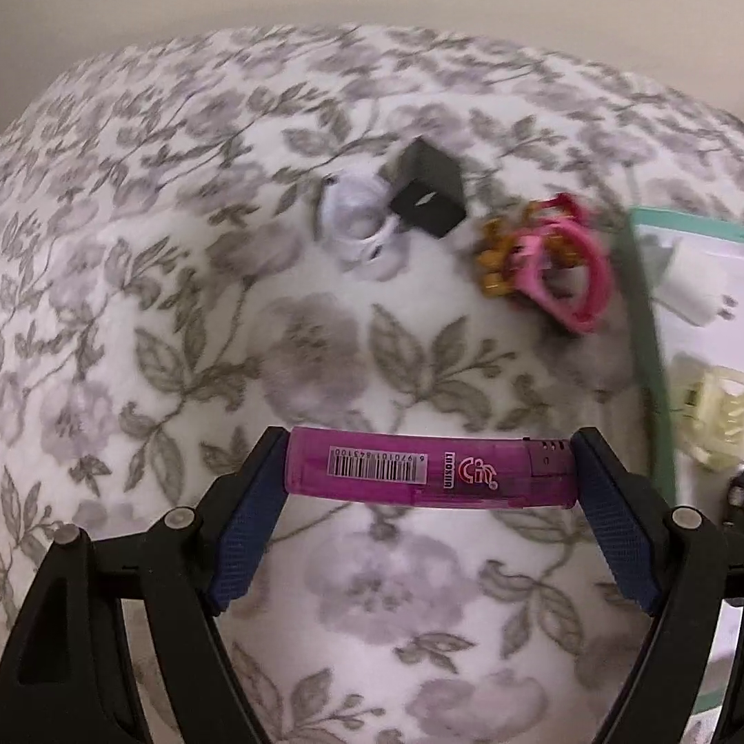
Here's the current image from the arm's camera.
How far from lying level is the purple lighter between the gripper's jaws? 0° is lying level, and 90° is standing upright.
0 degrees
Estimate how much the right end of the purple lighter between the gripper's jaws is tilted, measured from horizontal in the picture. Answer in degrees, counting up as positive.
-2
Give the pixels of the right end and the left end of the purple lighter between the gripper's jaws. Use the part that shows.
(577, 472) and (285, 460)
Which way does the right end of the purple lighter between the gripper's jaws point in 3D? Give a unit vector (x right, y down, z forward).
(0.99, 0.06, -0.13)
